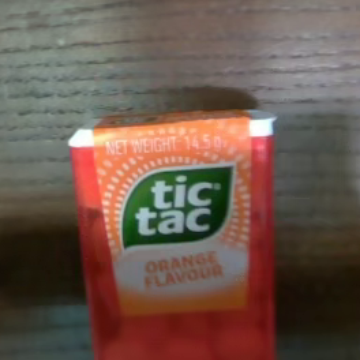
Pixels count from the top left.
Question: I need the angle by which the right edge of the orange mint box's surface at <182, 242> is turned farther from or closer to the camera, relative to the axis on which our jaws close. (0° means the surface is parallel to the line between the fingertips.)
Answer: 4° farther

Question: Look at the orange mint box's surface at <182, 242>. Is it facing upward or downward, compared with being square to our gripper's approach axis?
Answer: up

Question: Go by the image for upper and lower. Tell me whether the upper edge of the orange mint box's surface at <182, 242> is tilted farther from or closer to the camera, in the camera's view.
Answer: closer

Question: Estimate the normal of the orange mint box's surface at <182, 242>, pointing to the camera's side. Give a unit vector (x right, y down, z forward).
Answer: [0.02, 0.28, -0.96]

